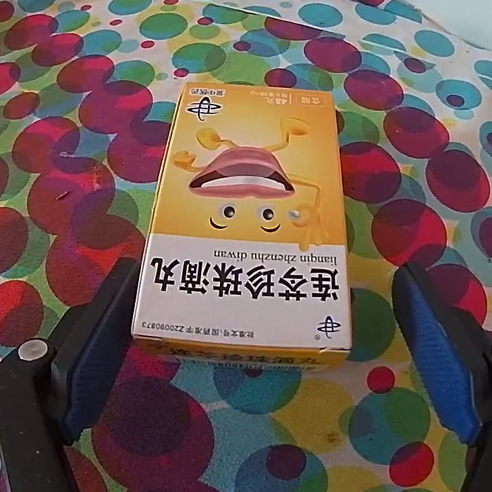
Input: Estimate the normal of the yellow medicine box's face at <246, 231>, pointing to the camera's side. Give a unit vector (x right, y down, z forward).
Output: x=0.01, y=-0.43, z=-0.90
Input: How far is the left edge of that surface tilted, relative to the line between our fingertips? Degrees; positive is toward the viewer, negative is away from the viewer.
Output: 3
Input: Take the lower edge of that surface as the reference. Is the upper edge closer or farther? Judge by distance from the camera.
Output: Farther
